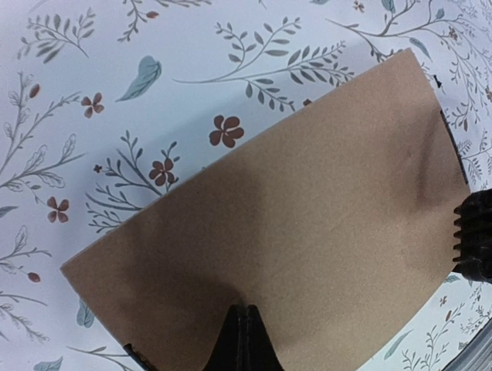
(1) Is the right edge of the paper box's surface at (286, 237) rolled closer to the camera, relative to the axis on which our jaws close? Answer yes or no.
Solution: No
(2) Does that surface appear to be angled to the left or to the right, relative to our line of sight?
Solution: To the right
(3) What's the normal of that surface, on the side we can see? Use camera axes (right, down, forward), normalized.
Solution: x=0.17, y=-0.03, z=-0.98
